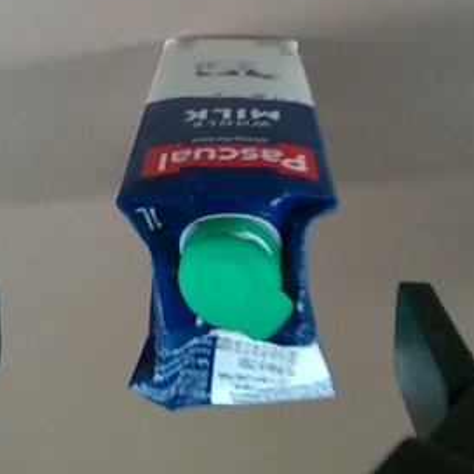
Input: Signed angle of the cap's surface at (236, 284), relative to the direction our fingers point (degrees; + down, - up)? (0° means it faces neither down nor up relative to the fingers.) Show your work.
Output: Normal (right, down, forward): x=-0.04, y=0.42, z=-0.91
Fingers: x=0.01, y=-0.33, z=0.94
Result: 6
